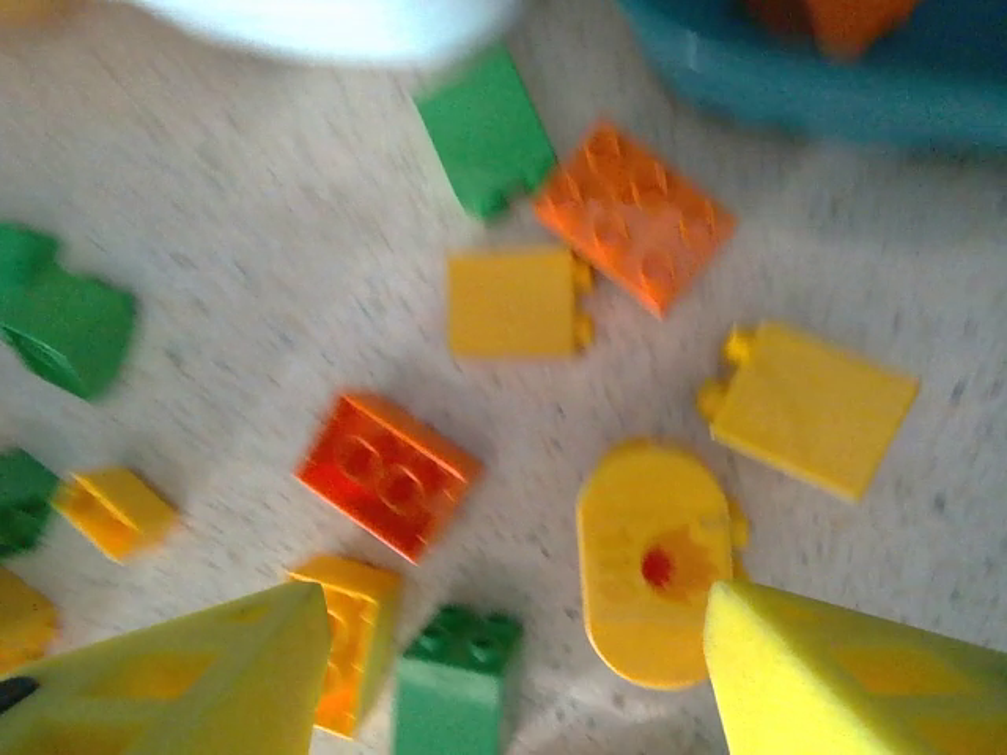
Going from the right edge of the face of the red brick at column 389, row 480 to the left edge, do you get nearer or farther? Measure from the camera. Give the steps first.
Normal (right, down, forward): (-0.24, -0.01, -0.97)
Result: Farther

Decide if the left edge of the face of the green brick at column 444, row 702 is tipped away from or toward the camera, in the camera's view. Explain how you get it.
Normal (right, down, forward): (-0.22, 0.04, -0.97)
Result: Away from the camera

